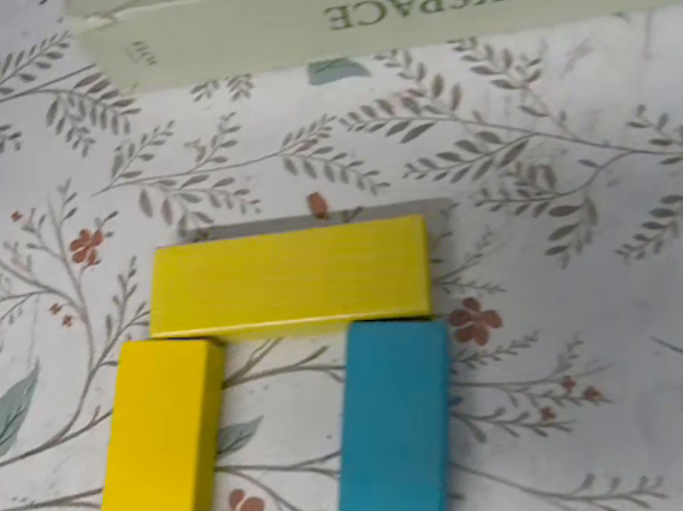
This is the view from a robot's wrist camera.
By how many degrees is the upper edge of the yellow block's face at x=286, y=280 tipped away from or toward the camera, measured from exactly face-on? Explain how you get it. Normal (right, down, forward): [-0.22, -0.31, -0.92]
Result: Away by 17°.
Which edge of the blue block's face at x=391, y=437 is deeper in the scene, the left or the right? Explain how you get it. Normal (right, down, forward): [-0.24, -0.32, -0.92]
Result: Left.
